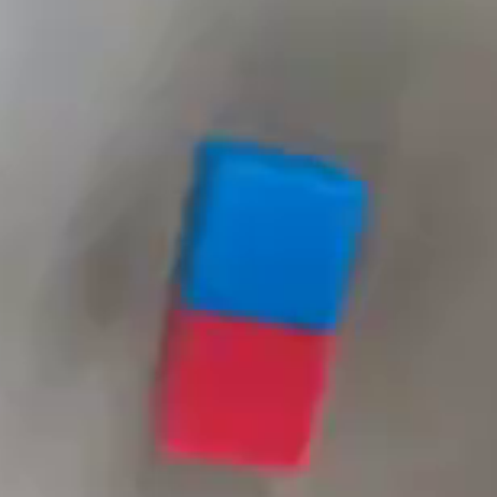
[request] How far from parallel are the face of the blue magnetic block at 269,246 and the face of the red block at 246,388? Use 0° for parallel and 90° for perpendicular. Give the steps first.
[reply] Normal (right, down, forward): [0.09, 0.19, -0.98]
Other normal: [0.11, 0.17, -0.98]
Result: 2°
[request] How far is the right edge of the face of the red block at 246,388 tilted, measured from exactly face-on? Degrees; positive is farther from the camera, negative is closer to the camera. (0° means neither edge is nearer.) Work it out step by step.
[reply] Normal (right, down, forward): [0.11, 0.17, -0.98]
Result: 6
